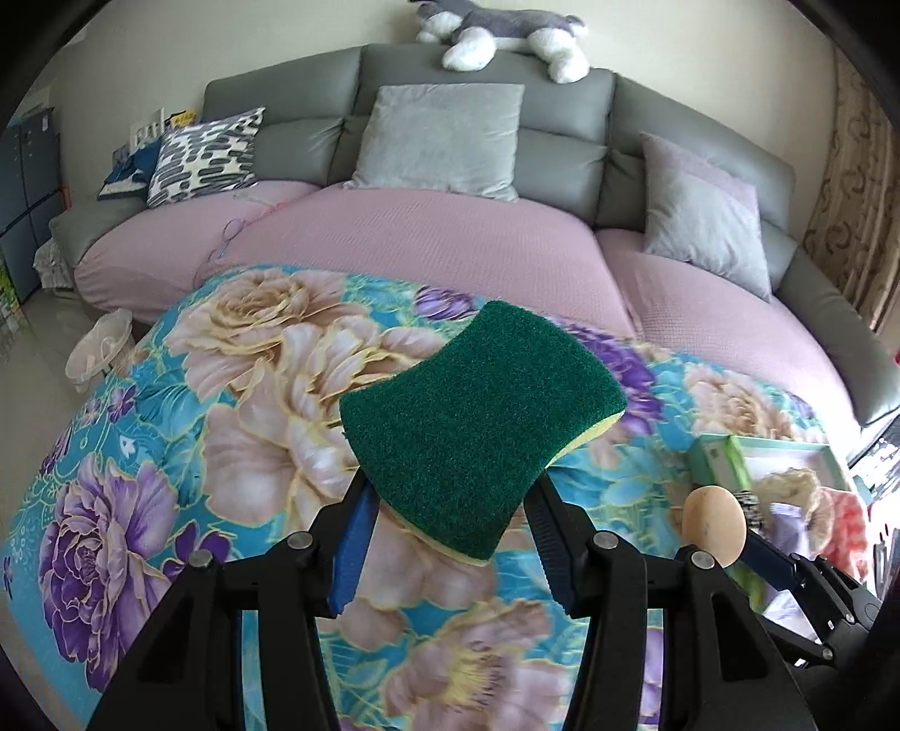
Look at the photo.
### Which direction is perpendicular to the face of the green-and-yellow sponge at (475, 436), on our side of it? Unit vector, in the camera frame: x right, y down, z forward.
(0.02, -0.58, -0.82)

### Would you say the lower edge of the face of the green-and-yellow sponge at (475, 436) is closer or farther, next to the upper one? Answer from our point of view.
closer

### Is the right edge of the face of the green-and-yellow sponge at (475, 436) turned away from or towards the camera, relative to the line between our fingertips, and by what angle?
0°

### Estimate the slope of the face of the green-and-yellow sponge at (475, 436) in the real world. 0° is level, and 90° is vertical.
11°

